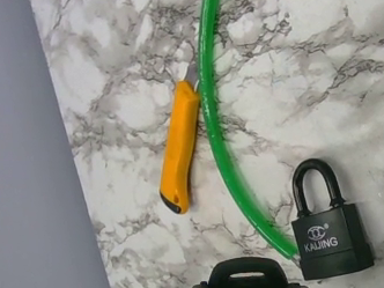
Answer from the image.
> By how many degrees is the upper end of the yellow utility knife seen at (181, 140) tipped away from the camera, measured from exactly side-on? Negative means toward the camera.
-17
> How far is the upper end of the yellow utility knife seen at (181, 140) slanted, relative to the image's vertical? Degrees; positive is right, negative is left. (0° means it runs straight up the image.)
8
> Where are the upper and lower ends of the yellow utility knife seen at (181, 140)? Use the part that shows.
(191, 64) and (171, 212)
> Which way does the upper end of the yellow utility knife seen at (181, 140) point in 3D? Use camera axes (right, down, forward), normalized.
x=0.15, y=-0.94, z=-0.30
